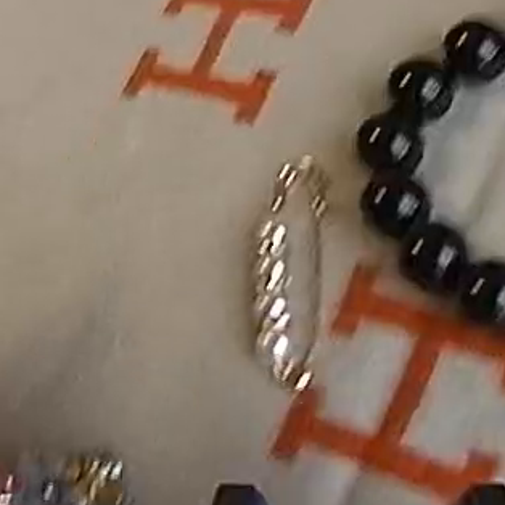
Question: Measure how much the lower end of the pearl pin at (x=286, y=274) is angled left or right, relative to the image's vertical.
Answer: 4 deg left

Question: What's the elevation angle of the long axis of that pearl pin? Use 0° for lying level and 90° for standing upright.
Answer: 0 deg

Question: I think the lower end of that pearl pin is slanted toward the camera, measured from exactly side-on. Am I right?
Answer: yes

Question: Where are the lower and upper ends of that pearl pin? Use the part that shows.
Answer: (x=277, y=392) and (x=296, y=157)

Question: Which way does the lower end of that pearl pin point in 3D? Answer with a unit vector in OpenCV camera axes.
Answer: [-0.09, 0.89, -0.46]

